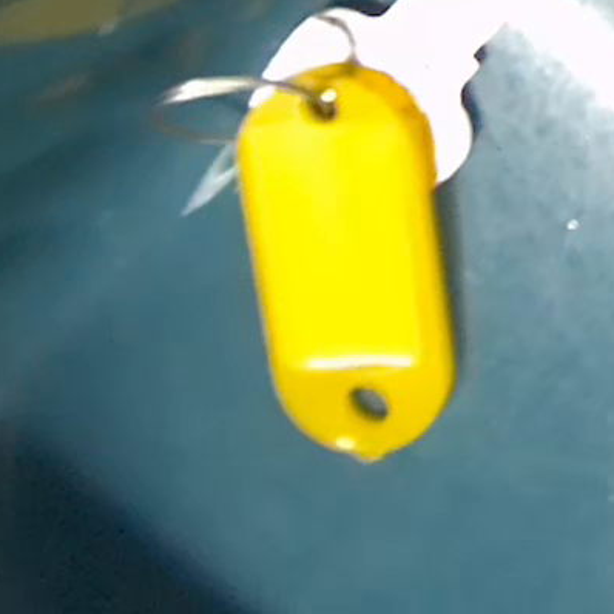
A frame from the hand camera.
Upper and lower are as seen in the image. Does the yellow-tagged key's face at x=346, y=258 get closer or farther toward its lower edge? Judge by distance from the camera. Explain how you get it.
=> Normal (right, down, forward): [-0.43, 0.50, -0.75]
Result: farther
